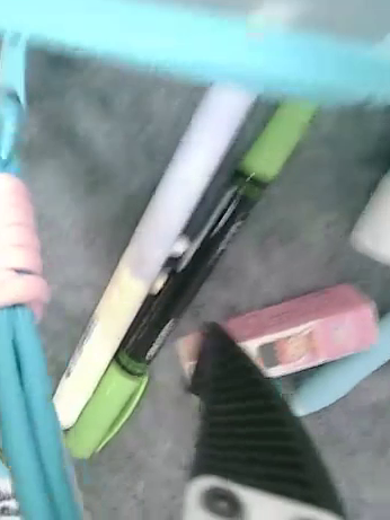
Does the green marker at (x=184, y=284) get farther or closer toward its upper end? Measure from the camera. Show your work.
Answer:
Ends: upper (x=304, y=100); lower (x=74, y=456)
Axis, lower to upper (right, down, forward): (0.51, -0.82, -0.26)
Result: closer
